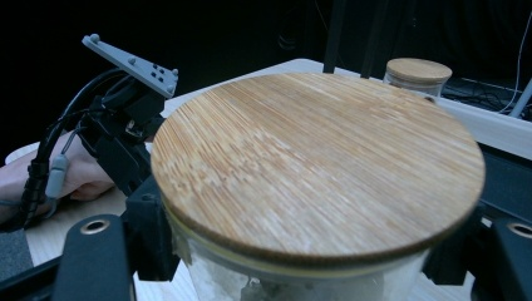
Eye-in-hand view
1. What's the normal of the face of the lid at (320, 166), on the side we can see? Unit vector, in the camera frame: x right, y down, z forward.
x=-0.01, y=-0.79, z=-0.62
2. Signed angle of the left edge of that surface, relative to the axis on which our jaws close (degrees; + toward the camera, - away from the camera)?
-1
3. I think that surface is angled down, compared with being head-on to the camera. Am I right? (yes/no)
No.
